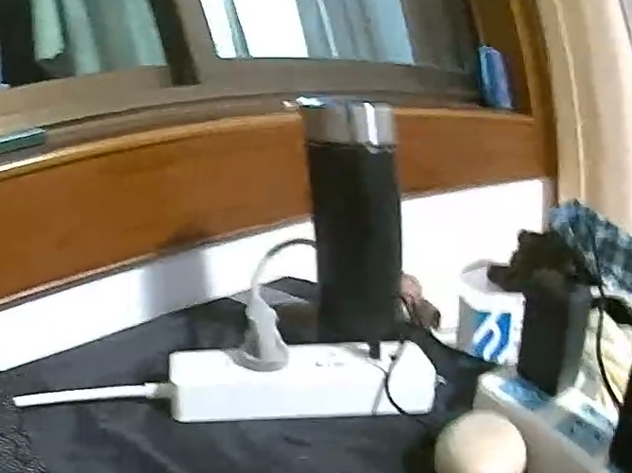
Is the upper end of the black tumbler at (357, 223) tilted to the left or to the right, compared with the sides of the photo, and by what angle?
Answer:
Left by 3 degrees.
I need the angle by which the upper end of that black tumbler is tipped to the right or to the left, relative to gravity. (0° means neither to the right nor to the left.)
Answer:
0 degrees.
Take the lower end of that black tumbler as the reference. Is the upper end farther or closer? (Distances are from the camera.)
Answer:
Closer.
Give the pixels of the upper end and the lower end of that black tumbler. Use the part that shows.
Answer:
(344, 100) and (357, 347)
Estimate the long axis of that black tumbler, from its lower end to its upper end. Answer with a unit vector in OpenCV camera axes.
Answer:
(-0.01, -0.97, -0.22)
